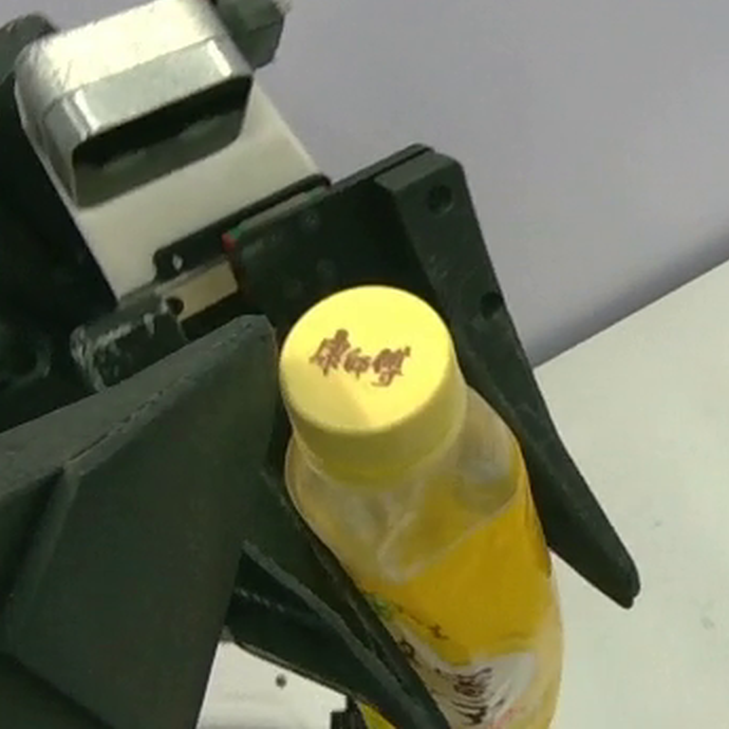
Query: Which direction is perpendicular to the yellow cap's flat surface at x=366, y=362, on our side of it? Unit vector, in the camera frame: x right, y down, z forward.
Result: [-0.15, -0.48, -0.87]
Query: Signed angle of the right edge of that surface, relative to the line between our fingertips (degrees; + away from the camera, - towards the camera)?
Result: 0
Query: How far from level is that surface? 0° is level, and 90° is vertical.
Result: 19 degrees
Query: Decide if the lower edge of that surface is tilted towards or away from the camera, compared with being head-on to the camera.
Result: Towards the camera
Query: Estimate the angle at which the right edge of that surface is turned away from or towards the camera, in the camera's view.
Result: 10 degrees towards the camera
